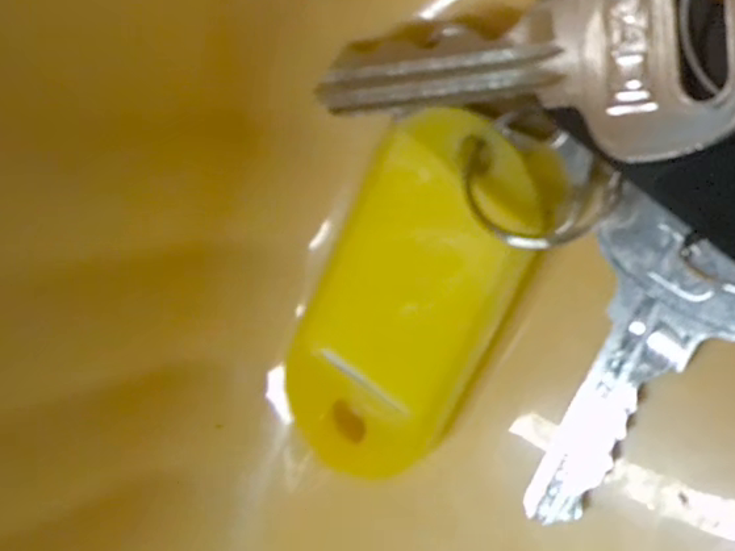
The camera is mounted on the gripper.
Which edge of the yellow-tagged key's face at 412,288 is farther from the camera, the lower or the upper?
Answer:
Lower.
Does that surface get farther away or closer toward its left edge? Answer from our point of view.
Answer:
Farther away.
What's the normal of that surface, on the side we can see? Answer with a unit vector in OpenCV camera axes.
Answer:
x=-0.50, y=0.31, z=-0.80
